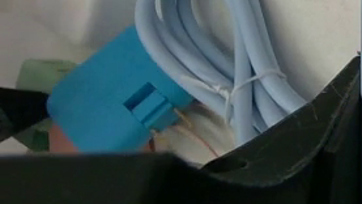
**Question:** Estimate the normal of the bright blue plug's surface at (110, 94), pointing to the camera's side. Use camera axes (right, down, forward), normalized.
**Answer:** [-0.57, -0.21, -0.80]

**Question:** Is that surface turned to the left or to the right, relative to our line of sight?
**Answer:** To the left

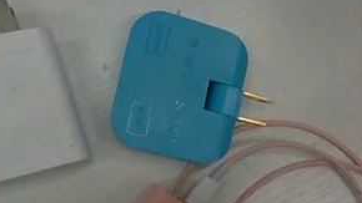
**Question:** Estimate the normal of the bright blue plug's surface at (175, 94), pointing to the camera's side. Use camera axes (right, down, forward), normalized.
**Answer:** [0.13, -0.14, -0.98]

